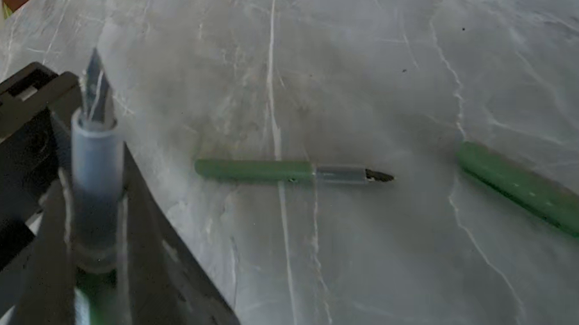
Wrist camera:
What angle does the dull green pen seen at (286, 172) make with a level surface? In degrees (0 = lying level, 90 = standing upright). 2 deg
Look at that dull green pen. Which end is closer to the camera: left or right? right
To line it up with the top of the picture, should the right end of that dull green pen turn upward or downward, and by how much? turn it up by 2 deg
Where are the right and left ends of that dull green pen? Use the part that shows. (393, 176) and (195, 168)
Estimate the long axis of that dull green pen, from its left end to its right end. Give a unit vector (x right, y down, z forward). [0.98, -0.06, -0.19]
